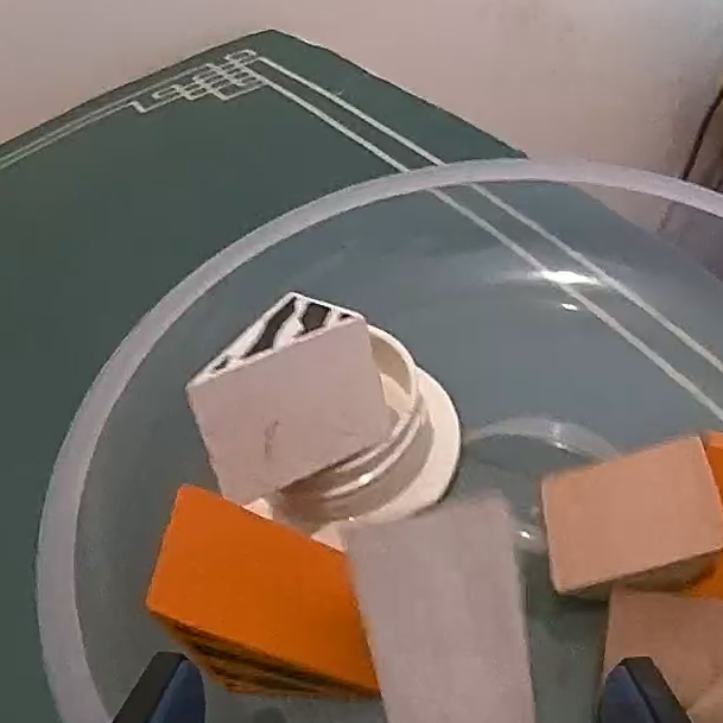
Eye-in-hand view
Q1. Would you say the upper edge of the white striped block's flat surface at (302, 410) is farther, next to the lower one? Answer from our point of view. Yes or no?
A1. no

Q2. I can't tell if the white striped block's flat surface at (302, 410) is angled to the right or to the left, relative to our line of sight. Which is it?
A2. right

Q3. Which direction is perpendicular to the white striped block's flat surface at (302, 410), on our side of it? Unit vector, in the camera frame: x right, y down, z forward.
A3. [0.47, 0.16, -0.87]

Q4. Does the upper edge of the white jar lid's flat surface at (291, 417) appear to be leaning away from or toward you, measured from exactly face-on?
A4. toward

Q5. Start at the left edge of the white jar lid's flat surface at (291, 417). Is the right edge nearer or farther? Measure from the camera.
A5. farther

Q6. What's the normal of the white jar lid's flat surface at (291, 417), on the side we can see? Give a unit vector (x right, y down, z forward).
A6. [0.47, 0.16, -0.87]

